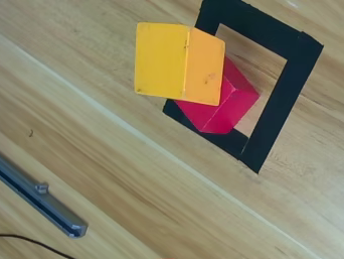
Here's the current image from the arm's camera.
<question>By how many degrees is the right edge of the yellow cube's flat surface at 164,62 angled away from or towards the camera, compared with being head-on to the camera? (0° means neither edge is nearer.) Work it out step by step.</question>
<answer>Normal (right, down, forward): x=-0.62, y=-0.01, z=-0.79
Result: 39° towards</answer>
